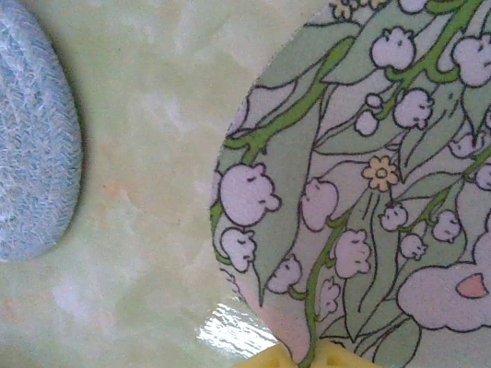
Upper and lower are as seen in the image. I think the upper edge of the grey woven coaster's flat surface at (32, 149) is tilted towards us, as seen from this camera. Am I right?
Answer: yes
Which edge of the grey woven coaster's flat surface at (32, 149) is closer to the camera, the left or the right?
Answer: right
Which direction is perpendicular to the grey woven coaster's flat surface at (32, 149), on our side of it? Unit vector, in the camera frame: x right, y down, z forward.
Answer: (-0.49, 0.14, -0.86)
